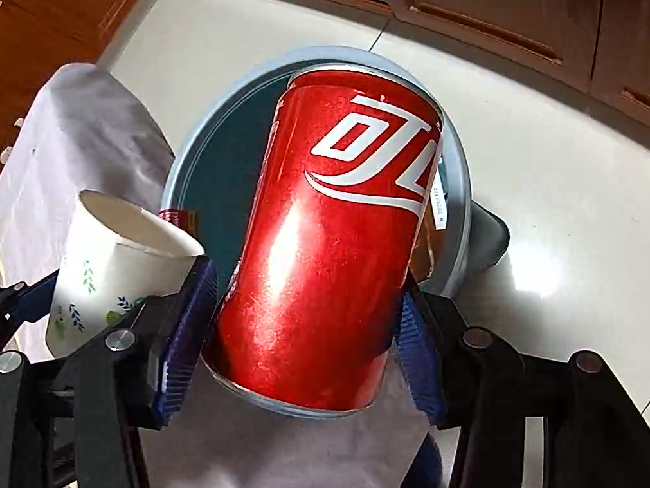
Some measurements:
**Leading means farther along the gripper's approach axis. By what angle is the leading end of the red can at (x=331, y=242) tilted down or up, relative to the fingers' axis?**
63 deg up

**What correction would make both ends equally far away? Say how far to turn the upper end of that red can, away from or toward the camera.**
Turn it 3 deg toward the camera

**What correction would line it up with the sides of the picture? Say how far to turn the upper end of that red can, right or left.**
Turn it 15 deg left

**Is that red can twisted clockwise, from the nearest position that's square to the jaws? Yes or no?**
Yes

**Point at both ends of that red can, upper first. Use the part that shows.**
(x=373, y=69) and (x=282, y=412)

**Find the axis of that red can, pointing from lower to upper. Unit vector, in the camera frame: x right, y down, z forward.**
(0.25, -0.97, 0.04)

